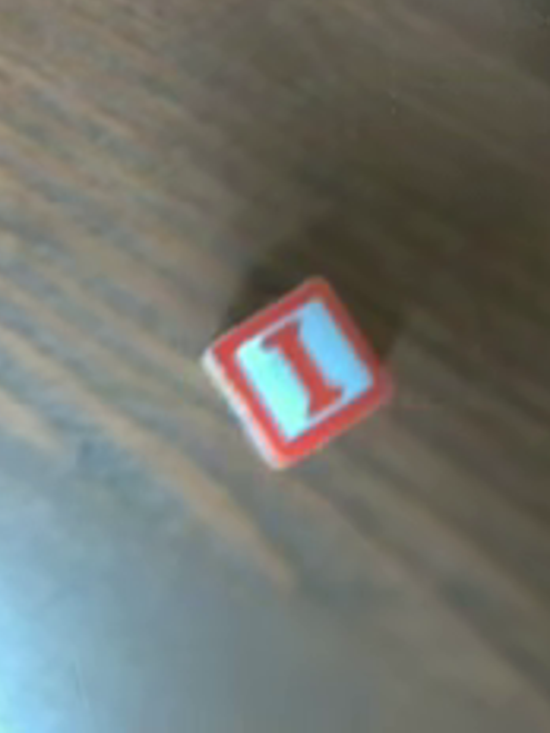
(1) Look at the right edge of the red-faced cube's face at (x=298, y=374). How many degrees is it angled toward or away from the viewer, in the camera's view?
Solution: 7° away
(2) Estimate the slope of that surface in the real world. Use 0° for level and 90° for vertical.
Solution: 1°
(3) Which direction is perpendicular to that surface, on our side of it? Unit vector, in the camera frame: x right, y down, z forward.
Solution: [0.09, -0.04, -0.99]
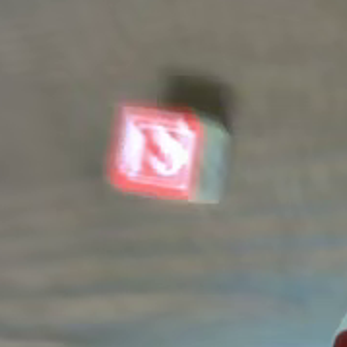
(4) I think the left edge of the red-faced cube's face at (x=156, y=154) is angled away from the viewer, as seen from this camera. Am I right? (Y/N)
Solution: Y
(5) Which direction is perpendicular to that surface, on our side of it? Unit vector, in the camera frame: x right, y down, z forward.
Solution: [-0.38, 0.01, -0.93]
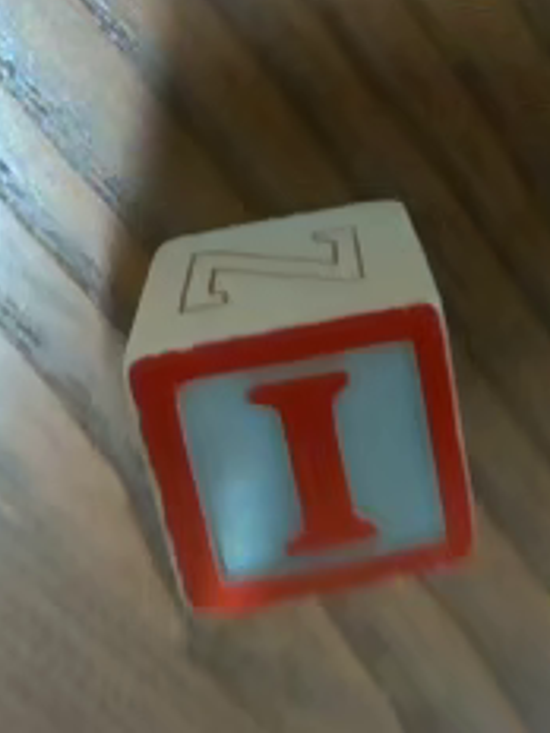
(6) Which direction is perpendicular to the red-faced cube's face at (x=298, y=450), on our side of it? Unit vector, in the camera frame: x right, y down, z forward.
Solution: [0.01, 0.43, -0.90]
